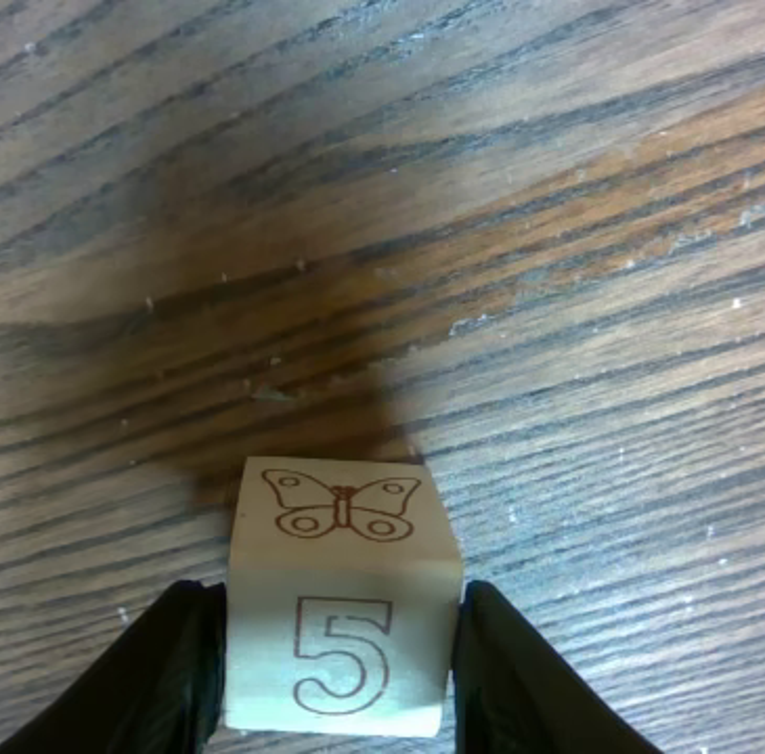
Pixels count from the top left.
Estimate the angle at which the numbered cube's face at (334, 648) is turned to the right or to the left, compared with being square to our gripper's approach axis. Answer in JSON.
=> {"direction": "none", "degrees": 0}
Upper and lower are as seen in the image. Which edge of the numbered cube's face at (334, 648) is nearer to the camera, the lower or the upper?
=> Upper
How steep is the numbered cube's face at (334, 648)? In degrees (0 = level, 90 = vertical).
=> 5°
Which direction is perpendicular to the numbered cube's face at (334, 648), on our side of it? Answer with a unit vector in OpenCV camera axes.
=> (0.09, 0.24, -0.97)
